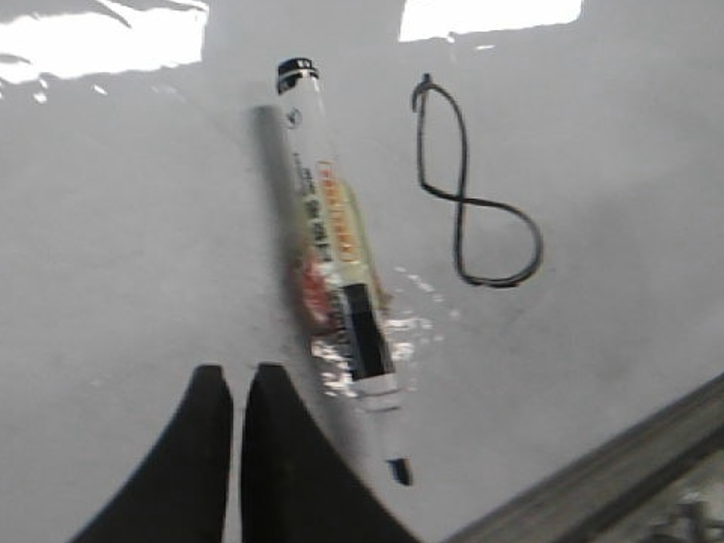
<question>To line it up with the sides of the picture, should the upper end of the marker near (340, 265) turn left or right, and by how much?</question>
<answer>turn it 15° right</answer>
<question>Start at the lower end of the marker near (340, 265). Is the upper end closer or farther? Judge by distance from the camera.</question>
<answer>farther</answer>
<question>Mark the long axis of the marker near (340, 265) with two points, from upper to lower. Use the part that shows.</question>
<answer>(287, 60) and (398, 485)</answer>
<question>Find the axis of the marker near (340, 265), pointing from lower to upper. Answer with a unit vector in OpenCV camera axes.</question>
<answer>[-0.25, -0.96, 0.14]</answer>
